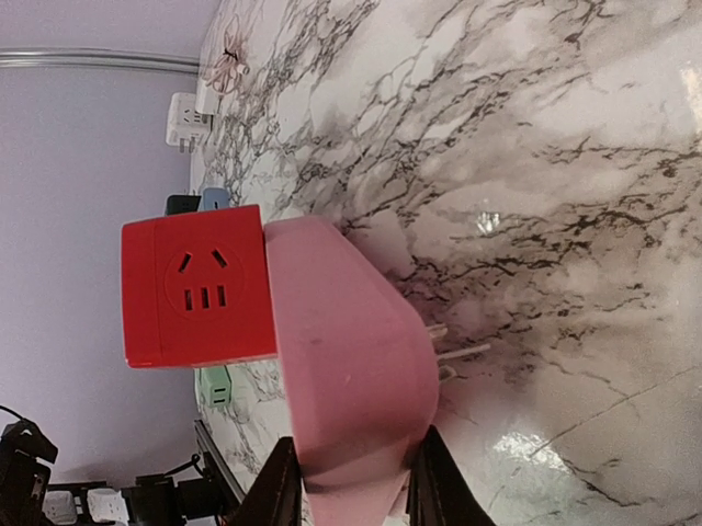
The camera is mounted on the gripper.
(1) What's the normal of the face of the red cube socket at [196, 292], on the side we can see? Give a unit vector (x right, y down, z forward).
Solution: (0.17, -0.31, -0.93)
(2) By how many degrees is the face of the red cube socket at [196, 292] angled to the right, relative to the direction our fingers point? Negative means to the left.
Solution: 12
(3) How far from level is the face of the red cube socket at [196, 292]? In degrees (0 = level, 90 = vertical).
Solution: 69°.
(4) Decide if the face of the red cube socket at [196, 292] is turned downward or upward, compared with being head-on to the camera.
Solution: Upward.
